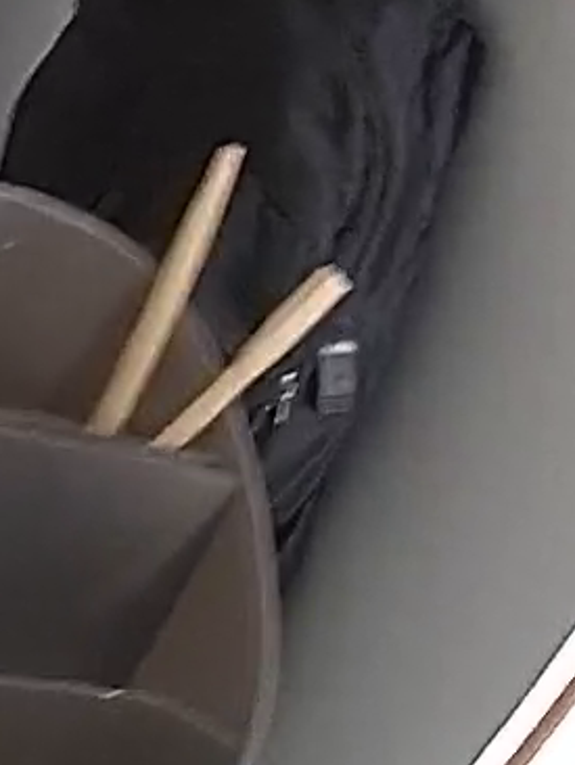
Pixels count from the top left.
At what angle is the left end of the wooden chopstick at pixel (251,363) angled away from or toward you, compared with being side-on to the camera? 3° toward
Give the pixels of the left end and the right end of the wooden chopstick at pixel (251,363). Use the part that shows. (158,453) and (341,271)
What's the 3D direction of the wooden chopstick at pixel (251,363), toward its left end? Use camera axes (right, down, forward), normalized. (-0.74, 0.67, -0.07)
